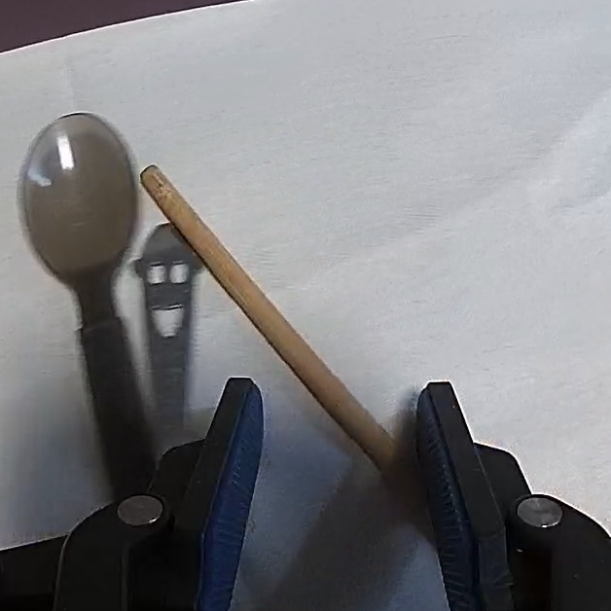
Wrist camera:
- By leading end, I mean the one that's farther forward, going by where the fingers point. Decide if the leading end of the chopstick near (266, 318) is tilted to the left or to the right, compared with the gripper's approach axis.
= Left
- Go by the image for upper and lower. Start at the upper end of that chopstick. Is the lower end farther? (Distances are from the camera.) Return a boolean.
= False
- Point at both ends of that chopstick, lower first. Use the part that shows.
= (394, 463) and (143, 169)
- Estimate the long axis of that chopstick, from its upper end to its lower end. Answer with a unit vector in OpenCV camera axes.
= x=0.63, y=0.71, z=-0.32
